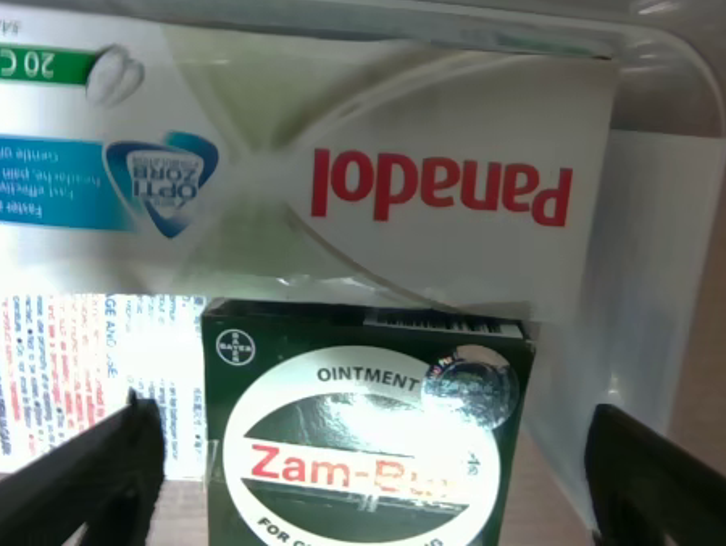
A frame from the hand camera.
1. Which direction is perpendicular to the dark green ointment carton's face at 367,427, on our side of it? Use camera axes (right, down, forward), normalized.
x=0.02, y=0.29, z=-0.96
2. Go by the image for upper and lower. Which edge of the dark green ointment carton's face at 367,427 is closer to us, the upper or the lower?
The upper edge.
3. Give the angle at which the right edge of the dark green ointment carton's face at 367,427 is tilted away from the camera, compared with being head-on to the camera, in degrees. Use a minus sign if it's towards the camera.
2
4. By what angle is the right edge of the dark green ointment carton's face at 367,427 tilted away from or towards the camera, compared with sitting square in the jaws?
3 deg away from the camera.
